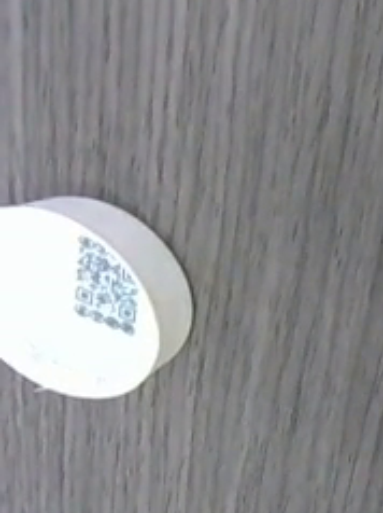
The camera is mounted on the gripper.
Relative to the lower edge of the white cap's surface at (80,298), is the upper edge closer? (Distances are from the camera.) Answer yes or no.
Yes
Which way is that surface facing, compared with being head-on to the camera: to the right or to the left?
Left
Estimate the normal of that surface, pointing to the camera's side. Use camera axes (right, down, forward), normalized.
[-0.57, 0.28, -0.77]
